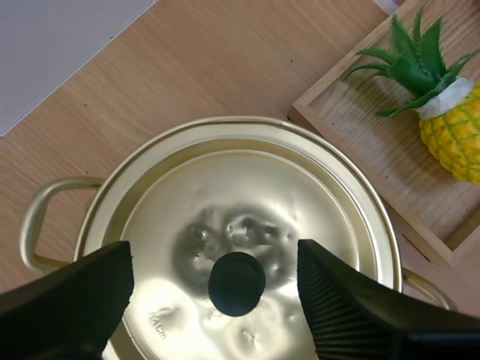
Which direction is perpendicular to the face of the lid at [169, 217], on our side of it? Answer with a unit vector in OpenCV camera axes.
(-0.04, -0.13, -0.99)

